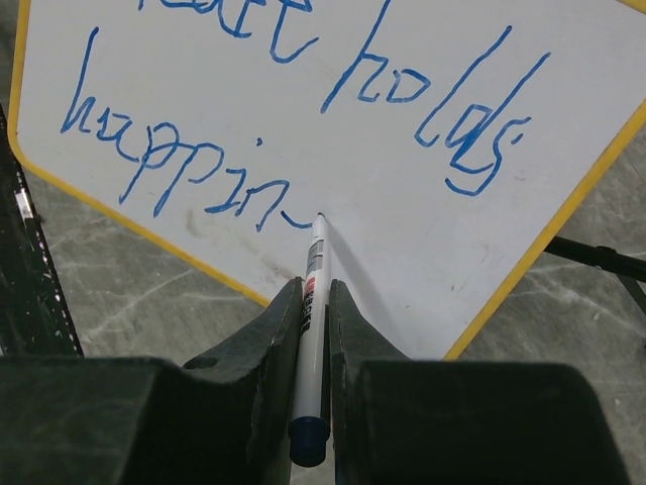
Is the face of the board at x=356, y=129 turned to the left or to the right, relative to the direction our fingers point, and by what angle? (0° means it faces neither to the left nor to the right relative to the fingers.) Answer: 13 degrees left
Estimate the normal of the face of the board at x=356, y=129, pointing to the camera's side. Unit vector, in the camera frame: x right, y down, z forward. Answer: x=-0.22, y=0.30, z=-0.93
